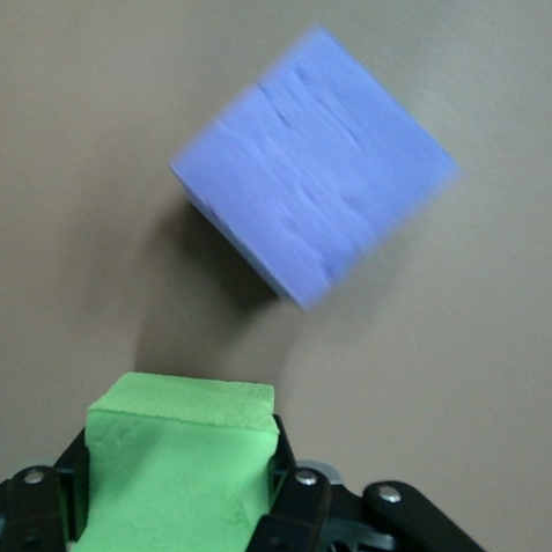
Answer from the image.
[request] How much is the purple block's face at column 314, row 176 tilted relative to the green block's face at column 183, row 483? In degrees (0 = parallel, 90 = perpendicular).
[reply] 2°
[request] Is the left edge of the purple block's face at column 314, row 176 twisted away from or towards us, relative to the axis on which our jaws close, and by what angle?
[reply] 4° away
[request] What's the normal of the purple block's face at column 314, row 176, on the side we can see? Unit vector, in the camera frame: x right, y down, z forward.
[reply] [0.06, 0.00, -1.00]
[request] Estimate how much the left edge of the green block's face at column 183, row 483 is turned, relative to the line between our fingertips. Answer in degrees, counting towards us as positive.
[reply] -3
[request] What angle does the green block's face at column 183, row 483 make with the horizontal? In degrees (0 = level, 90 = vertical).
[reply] 2°
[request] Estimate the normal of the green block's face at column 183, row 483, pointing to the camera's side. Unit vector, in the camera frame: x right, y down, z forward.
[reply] [0.09, -0.03, -1.00]
